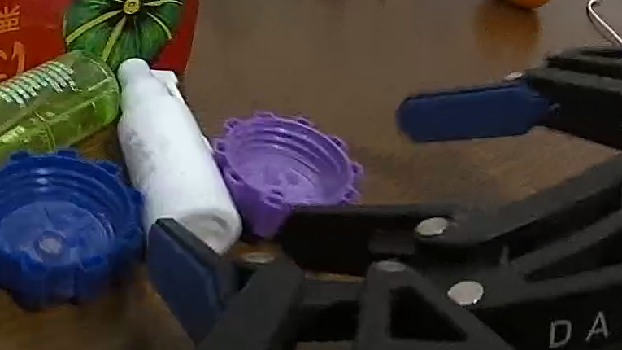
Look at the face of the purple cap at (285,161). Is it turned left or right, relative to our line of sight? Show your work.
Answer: Normal (right, down, forward): [0.29, -0.72, -0.63]
Result: right
